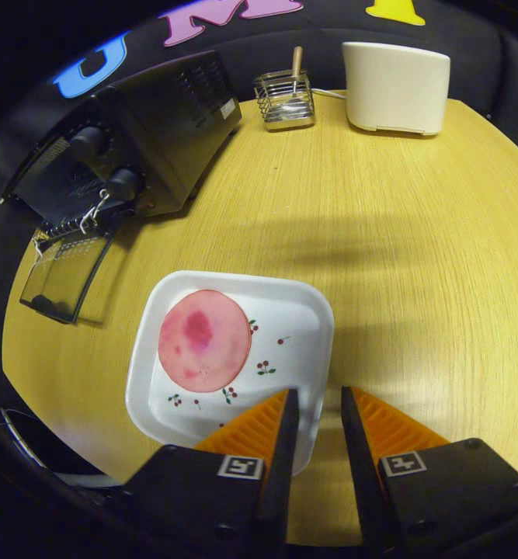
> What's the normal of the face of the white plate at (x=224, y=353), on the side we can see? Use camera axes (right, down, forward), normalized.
x=-0.28, y=-0.38, z=-0.88
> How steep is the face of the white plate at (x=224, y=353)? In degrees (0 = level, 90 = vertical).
4°.
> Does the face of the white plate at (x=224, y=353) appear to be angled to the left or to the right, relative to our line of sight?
Left.
